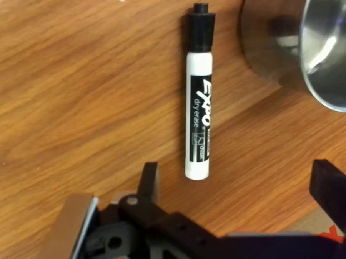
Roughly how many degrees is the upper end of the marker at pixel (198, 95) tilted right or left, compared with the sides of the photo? 2 degrees right
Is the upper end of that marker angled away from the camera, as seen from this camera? no
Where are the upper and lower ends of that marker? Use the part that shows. (201, 3) and (195, 179)
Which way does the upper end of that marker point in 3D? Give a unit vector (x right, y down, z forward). [0.00, -0.93, -0.36]
